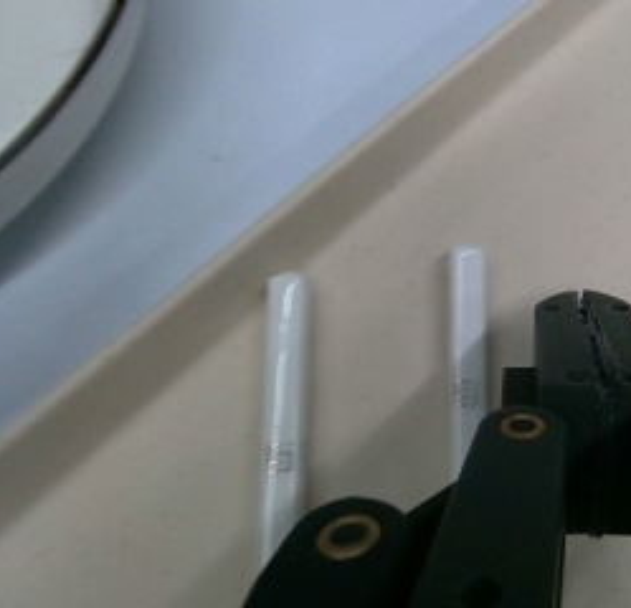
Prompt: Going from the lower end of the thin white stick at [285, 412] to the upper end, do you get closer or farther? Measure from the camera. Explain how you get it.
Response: Ends: upper [290, 274]; lower [279, 563]
Axis, lower to upper (right, down, forward): [0.02, -0.94, 0.34]
Result: Farther.

